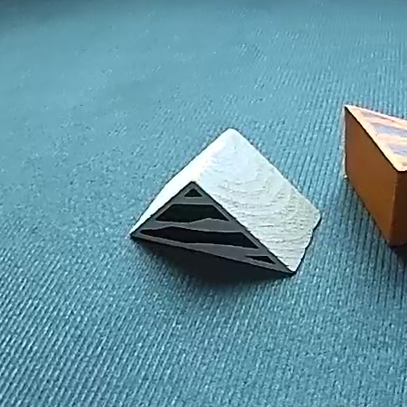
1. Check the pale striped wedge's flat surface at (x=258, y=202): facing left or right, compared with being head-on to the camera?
Right
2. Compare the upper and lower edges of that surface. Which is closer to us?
The lower edge
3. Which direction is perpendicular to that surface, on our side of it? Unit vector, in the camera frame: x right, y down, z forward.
[0.55, -0.45, -0.71]
